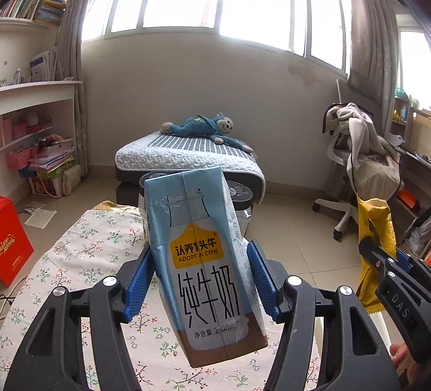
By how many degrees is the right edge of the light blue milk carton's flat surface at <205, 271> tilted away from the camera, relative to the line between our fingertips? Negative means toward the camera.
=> 2
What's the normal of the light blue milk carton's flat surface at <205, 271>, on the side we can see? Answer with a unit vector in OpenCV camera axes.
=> (0.11, -0.36, -0.93)
